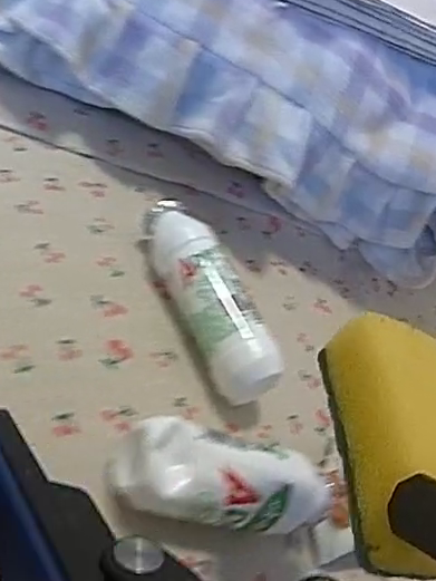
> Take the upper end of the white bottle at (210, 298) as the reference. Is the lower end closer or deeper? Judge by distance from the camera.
closer
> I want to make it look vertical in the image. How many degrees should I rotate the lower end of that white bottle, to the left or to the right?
turn it to the left by 28°
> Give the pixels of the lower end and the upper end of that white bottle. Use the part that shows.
(259, 396) and (156, 203)
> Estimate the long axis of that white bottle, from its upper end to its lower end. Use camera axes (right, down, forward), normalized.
x=0.47, y=0.79, z=-0.39
